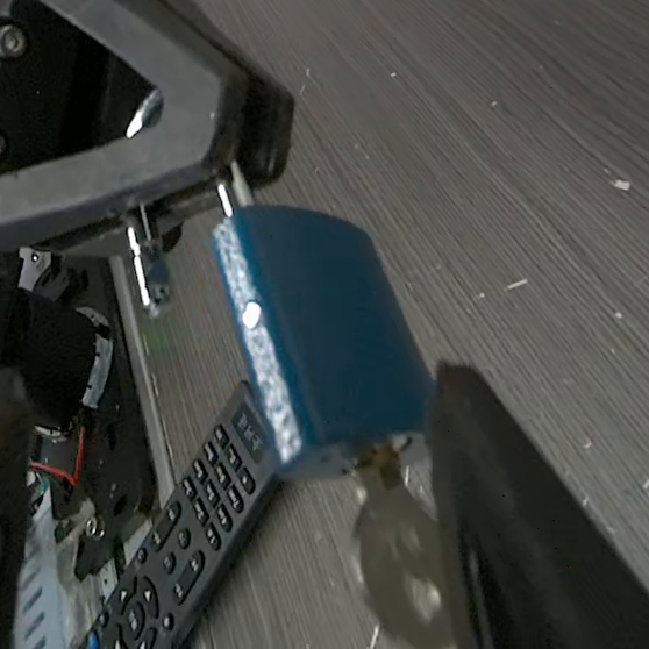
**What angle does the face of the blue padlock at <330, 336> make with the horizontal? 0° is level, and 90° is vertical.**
66 degrees

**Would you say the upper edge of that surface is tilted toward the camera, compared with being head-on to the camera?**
nope

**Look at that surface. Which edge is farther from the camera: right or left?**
right

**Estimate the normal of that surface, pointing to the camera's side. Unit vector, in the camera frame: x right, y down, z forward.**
x=0.45, y=-0.43, z=-0.78

